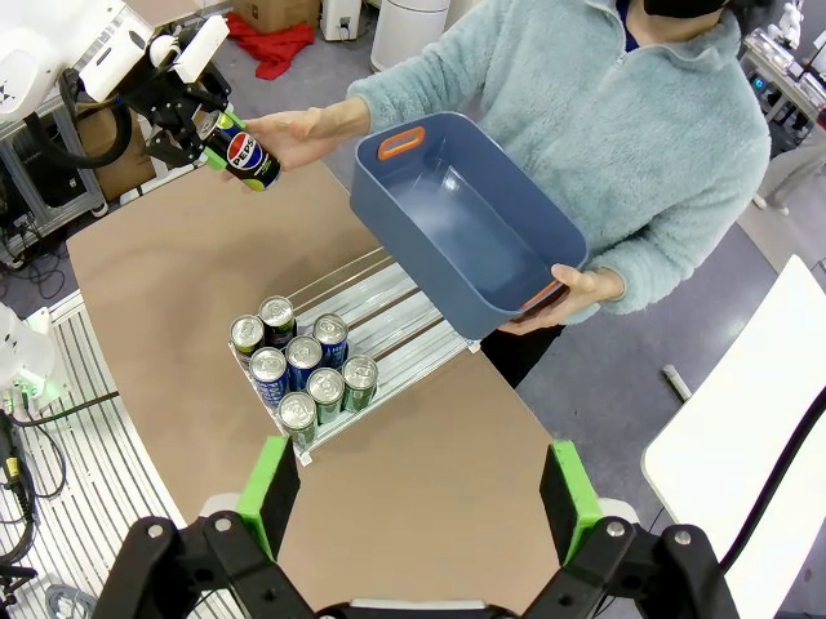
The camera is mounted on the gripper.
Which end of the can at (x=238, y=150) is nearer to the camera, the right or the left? The left end.
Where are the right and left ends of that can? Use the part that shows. (x=272, y=182) and (x=204, y=118)
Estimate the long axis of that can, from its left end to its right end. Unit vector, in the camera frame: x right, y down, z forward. x=0.44, y=0.44, z=0.78
